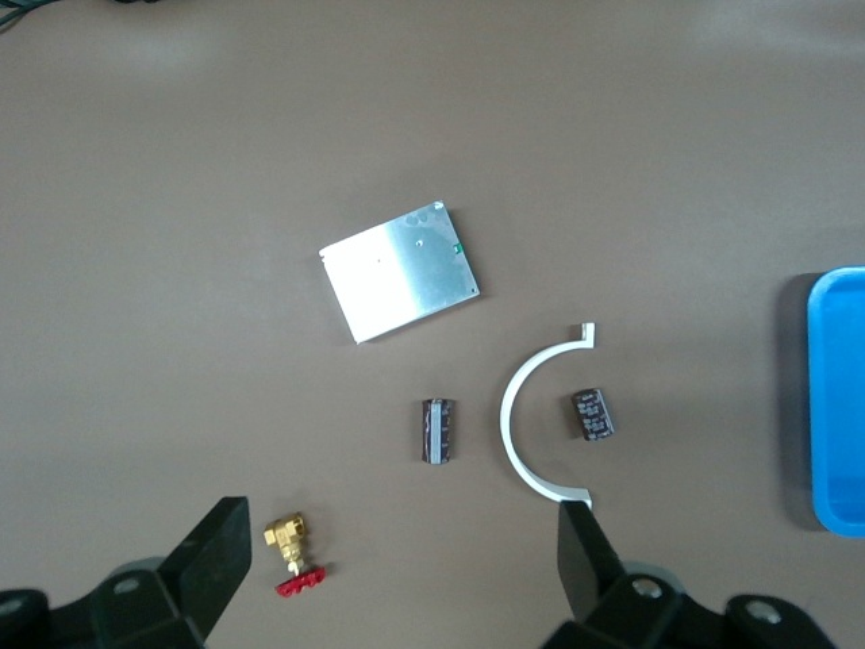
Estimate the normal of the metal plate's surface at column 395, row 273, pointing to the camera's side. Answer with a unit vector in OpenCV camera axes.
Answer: x=-0.04, y=0.03, z=-1.00
